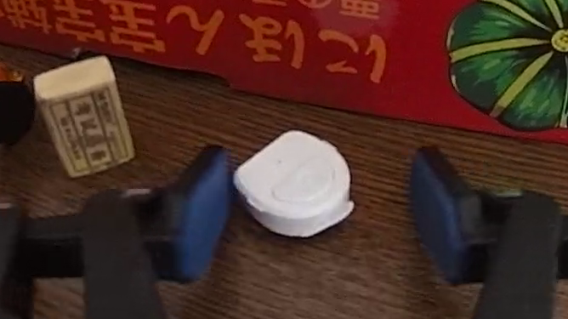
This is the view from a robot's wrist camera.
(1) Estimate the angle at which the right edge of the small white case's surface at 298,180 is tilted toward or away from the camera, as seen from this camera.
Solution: 4° toward
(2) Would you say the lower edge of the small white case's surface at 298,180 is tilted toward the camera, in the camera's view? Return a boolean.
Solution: true
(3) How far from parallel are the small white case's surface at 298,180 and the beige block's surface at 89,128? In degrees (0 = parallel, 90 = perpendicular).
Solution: 88°
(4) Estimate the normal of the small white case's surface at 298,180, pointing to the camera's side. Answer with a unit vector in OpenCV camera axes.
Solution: (-0.08, -0.64, -0.77)
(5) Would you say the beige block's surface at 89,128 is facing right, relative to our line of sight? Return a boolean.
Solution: true
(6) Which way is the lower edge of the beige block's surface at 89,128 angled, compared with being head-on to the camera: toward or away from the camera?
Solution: away
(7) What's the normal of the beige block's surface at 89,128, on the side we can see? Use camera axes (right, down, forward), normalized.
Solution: (0.41, 0.66, -0.63)
